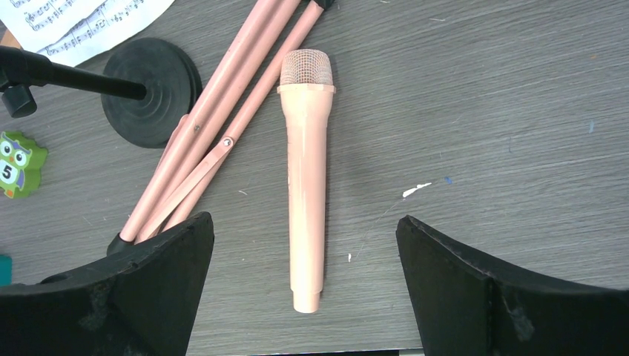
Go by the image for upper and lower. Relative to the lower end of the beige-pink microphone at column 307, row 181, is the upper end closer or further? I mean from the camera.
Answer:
Closer.
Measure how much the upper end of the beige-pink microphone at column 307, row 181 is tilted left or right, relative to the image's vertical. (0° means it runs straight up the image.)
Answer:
1° right.
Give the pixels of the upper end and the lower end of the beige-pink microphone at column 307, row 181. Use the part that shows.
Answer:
column 309, row 49 and column 305, row 312
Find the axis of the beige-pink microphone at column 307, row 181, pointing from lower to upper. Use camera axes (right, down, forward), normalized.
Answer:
(0.02, -0.98, -0.18)
